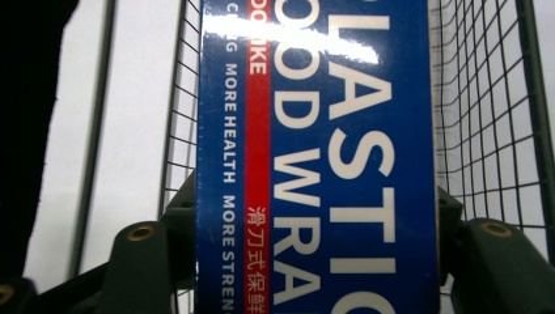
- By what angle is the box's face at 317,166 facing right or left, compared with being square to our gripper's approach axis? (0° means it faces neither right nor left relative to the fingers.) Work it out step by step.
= Normal (right, down, forward): x=0.01, y=-0.06, z=-1.00
Fingers: x=-0.01, y=-0.29, z=0.96
Result: 0 degrees.
